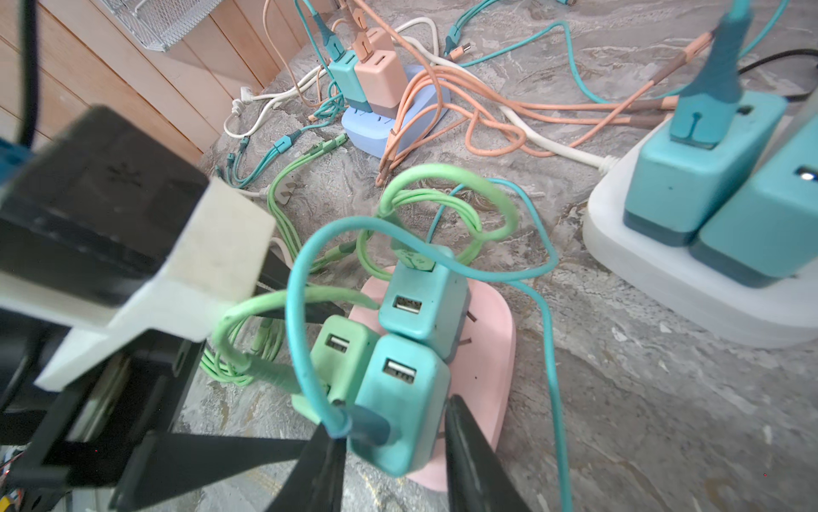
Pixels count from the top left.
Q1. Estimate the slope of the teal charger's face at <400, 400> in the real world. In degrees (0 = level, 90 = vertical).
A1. 5°.

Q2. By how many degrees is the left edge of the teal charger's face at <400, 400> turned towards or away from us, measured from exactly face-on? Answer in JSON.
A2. {"direction": "away", "degrees": 17}

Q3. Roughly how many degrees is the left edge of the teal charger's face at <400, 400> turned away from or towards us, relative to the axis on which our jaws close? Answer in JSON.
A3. {"direction": "away", "degrees": 19}

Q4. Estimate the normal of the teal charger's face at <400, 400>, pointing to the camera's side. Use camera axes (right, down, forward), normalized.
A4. [-0.27, -0.50, -0.83]

